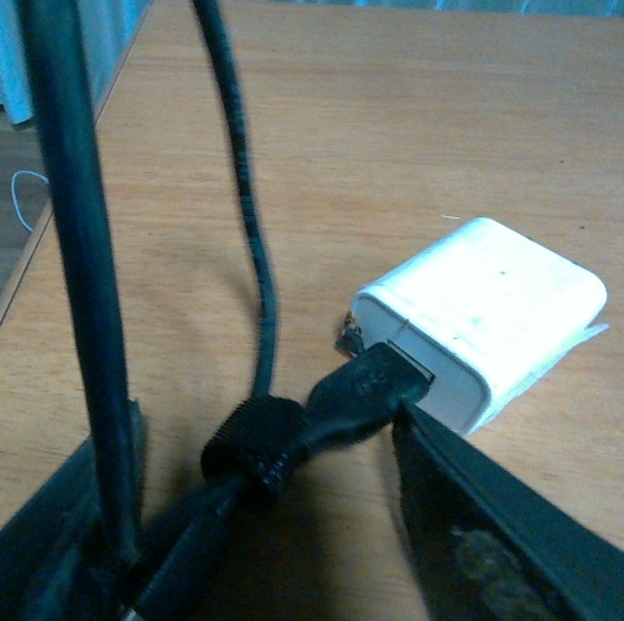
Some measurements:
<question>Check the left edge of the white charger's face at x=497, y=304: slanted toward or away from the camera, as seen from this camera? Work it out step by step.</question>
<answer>Normal (right, down, forward): x=0.19, y=-0.68, z=-0.70
Result: Toward the camera.</answer>
